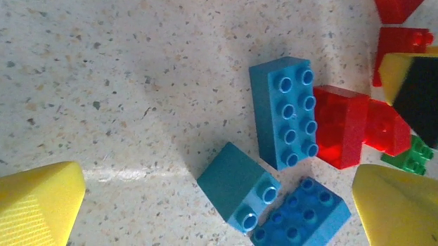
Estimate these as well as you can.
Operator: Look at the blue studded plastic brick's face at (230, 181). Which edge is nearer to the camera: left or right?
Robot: right
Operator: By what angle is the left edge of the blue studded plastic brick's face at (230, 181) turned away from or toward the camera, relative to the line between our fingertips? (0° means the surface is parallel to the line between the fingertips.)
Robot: 38 deg away
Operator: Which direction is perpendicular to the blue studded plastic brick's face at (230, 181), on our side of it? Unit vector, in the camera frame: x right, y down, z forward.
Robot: (-0.62, -0.55, -0.56)
